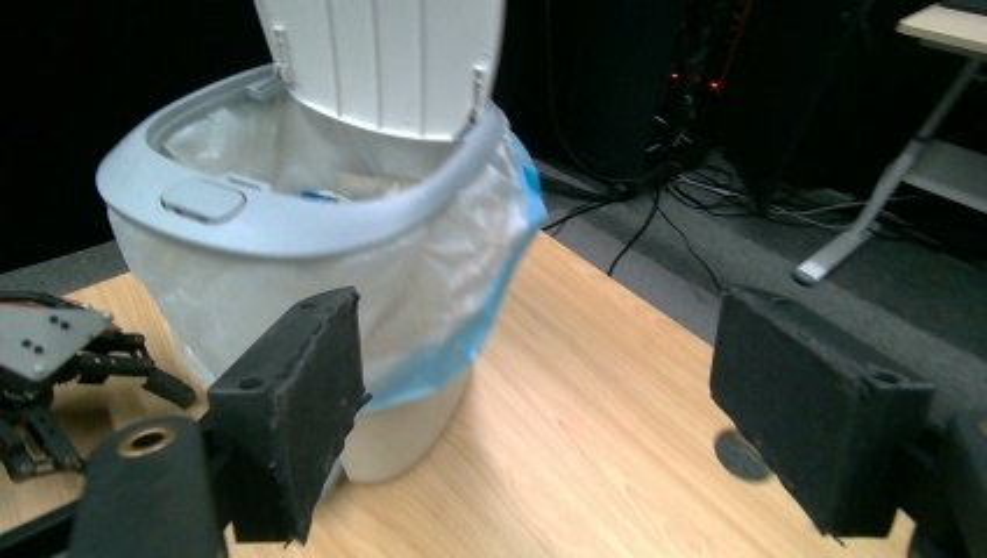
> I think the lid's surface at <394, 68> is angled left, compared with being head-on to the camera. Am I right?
yep
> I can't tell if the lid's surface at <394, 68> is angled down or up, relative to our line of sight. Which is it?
down
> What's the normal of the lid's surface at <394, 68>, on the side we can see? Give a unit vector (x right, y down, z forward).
[-0.38, 0.59, -0.71]
